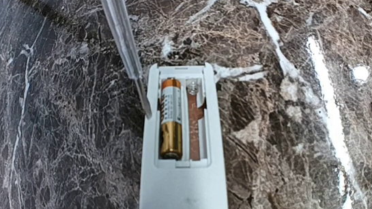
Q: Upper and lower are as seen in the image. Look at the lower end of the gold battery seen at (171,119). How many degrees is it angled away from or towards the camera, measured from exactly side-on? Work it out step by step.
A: Ends: lower (172,159); upper (170,78)
Axis, upper to lower (right, down, forward): (0.05, 0.81, -0.59)
Result: 34° towards the camera.
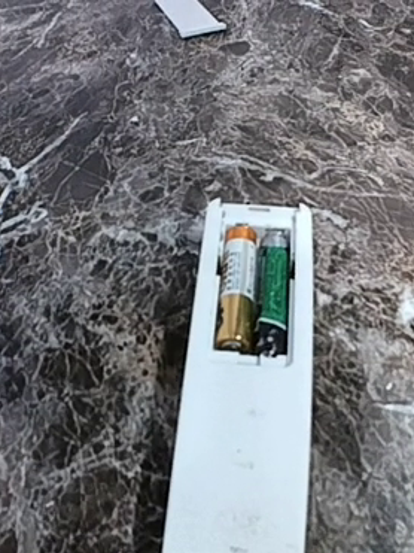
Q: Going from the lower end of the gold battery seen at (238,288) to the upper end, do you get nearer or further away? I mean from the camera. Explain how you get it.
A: Ends: upper (241,225); lower (235,352)
Axis, lower to upper (right, down, forward): (0.07, -0.82, 0.57)
Result: Further away.
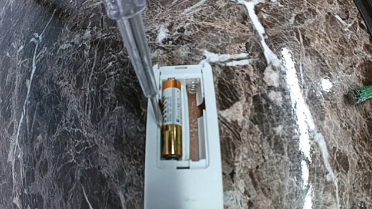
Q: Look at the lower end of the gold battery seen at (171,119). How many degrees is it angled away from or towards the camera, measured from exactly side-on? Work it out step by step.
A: Ends: lower (172,159); upper (171,78)
Axis, upper to lower (right, down, forward): (0.04, 0.89, -0.46)
Result: 24° towards the camera.
